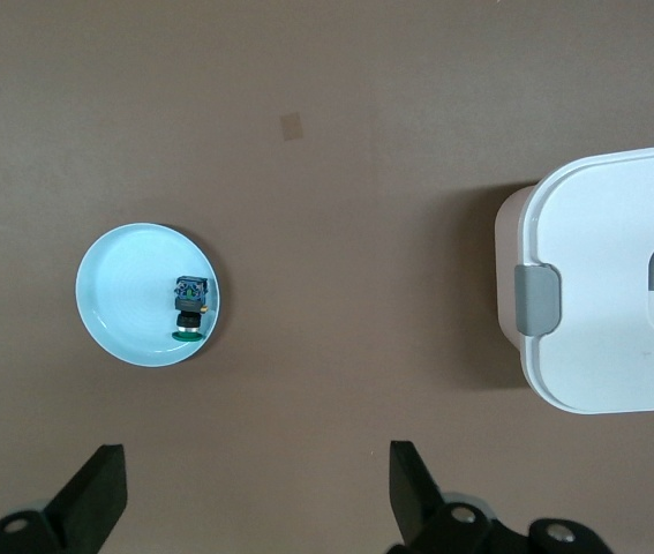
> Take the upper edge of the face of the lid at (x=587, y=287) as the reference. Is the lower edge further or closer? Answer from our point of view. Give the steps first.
Normal (right, down, forward): x=0.03, y=0.15, z=-0.99
Result: Further.
